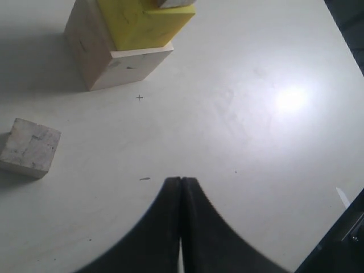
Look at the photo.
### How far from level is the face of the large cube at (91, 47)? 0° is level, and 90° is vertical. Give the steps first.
Normal (right, down, forward): (-0.73, 0.30, -0.62)
Up: (0.54, -0.28, -0.79)
Result: 89 degrees.

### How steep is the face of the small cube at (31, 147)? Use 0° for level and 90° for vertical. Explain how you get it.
Normal (right, down, forward): (0.54, -0.28, -0.80)
Up: (0.54, -0.28, -0.79)
Result: 0 degrees.

